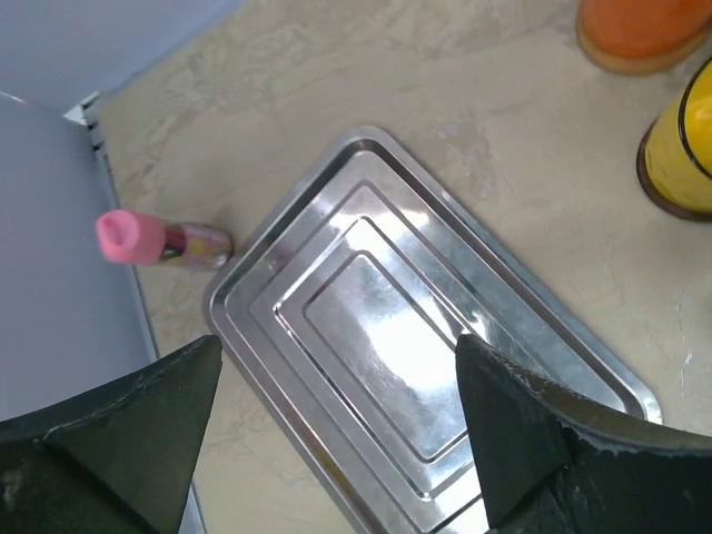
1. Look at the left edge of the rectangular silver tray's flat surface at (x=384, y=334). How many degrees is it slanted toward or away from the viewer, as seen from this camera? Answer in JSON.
{"direction": "away", "degrees": 18}
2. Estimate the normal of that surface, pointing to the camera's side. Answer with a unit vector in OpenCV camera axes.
x=-0.37, y=-0.04, z=-0.93
